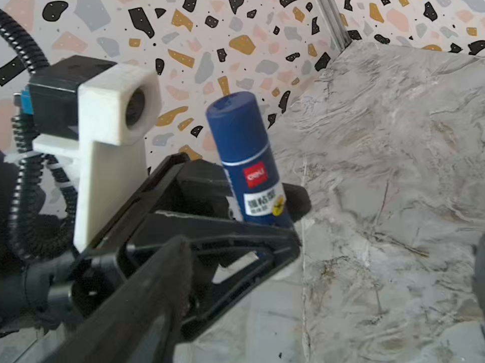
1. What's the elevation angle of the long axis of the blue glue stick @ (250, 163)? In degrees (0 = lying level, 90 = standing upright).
73 deg
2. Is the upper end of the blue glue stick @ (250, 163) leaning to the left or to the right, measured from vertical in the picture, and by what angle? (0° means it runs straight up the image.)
left by 18 deg
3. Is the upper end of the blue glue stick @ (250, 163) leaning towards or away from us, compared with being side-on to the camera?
towards
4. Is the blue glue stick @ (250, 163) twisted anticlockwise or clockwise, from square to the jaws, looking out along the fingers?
anticlockwise
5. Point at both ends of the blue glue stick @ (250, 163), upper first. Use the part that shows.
(228, 94) and (273, 236)
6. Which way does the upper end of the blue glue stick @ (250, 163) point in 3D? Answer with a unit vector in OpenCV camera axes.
(-0.32, -0.82, -0.48)
